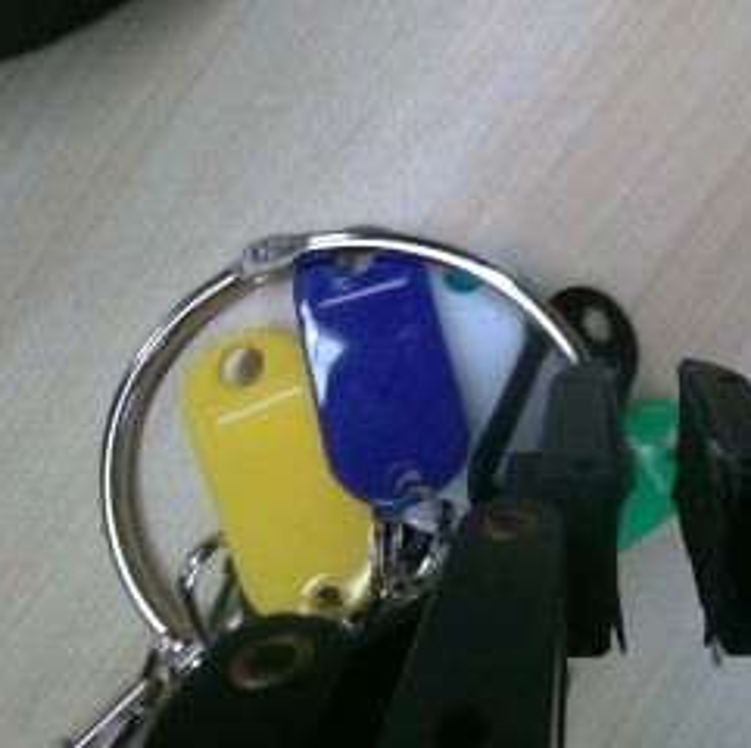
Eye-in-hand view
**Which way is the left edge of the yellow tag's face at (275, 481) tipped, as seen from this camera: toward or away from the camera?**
Away

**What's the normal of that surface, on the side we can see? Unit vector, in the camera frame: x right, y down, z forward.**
(-0.28, -0.12, -0.95)

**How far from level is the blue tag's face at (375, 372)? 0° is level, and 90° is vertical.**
16°

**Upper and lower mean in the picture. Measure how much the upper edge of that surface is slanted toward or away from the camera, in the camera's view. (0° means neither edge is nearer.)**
10° away

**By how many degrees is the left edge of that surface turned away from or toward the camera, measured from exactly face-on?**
7° away

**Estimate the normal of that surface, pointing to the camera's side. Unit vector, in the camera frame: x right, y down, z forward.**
(-0.12, -0.17, -0.98)

